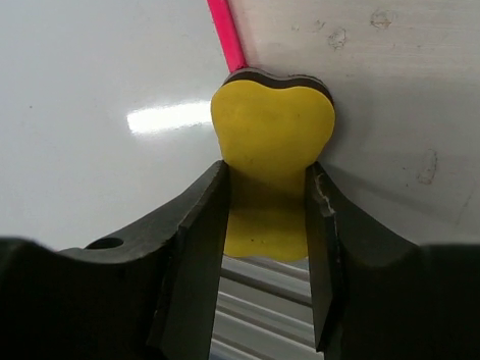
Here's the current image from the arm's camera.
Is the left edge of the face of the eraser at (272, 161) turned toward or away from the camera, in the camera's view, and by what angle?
5° away

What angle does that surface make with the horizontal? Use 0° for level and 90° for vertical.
23°

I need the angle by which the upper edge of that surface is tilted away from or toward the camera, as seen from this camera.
31° toward

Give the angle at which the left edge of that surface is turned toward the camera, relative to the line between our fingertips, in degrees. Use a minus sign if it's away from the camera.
-2

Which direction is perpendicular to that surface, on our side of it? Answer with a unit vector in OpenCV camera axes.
x=-0.14, y=0.55, z=-0.82

